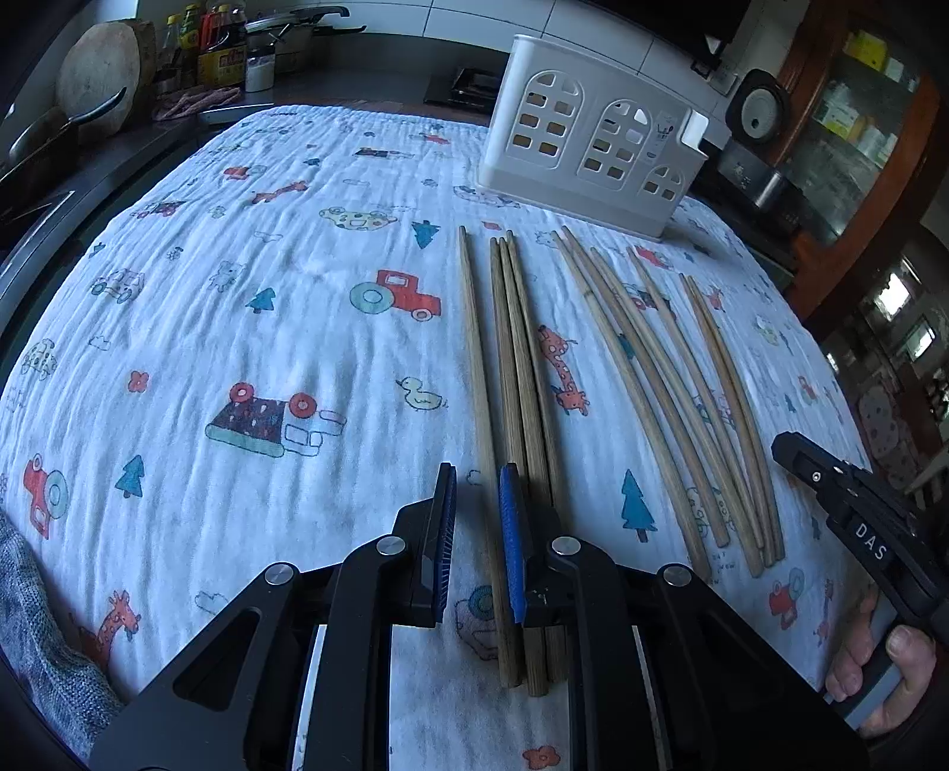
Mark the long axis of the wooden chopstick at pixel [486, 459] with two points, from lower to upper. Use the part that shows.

[510, 687] and [462, 226]

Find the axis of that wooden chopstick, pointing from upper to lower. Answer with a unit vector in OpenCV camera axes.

[0.08, 0.84, -0.54]

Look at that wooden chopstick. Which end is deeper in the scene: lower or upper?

Upper.

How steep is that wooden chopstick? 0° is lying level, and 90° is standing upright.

2 deg.

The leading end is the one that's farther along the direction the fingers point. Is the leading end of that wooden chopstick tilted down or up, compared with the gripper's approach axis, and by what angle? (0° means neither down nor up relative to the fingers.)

41 deg up.

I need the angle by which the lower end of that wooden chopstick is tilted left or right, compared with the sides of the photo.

6 deg right.

